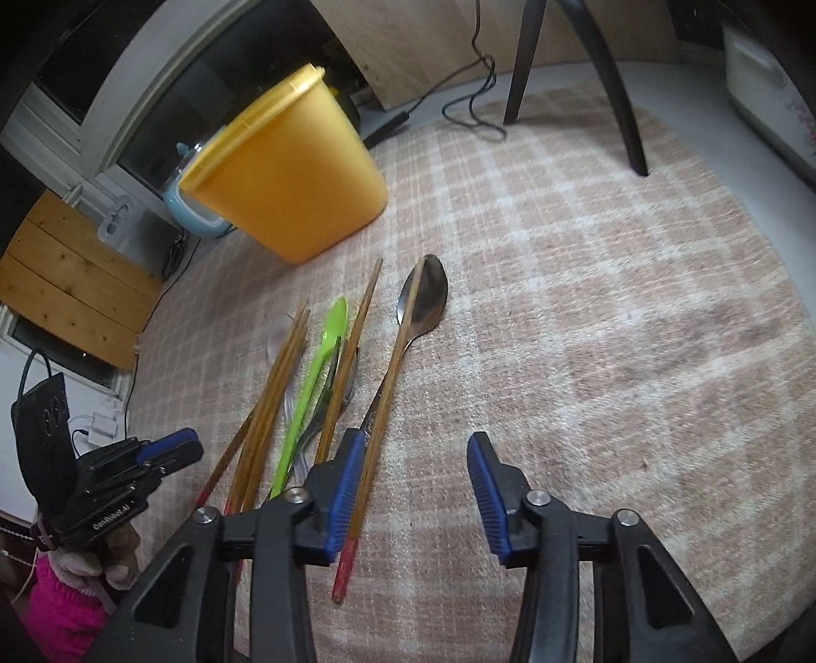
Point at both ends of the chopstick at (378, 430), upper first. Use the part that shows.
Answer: (423, 256) and (337, 602)
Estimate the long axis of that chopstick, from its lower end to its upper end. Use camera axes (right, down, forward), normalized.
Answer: [0.24, -0.93, 0.28]
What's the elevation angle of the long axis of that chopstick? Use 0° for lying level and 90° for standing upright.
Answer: 4 degrees
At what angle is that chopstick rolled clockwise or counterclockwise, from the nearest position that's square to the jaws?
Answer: CW by 15 degrees
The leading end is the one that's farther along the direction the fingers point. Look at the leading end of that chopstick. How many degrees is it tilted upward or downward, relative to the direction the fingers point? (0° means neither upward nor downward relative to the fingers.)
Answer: Up by 62 degrees
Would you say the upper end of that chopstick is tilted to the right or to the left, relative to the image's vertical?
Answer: Right
